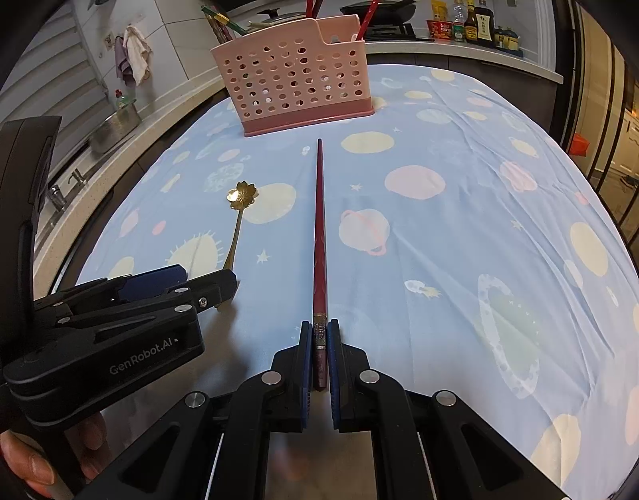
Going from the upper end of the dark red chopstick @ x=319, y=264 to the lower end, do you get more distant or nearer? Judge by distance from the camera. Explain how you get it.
Ends: lower x=320, y=390; upper x=319, y=139
Axis, upper to lower (right, down, forward): [0.00, 0.76, -0.66]
Result: nearer

